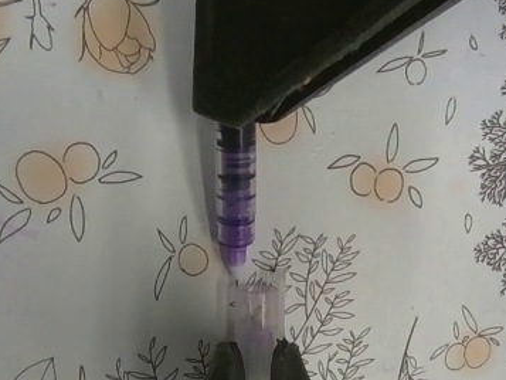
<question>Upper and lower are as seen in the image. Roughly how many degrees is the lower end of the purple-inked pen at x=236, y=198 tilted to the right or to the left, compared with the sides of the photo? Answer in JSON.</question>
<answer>{"direction": "left", "degrees": 1}</answer>
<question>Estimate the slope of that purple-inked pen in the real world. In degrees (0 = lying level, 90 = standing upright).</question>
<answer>20°</answer>
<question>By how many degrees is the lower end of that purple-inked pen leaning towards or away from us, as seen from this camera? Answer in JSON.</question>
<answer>{"direction": "away", "degrees": 22}</answer>
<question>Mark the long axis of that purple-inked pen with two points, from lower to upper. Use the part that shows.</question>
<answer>x=235, y=268 and x=236, y=125</answer>
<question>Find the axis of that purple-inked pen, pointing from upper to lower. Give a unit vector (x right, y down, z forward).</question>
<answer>x=-0.03, y=0.93, z=0.36</answer>
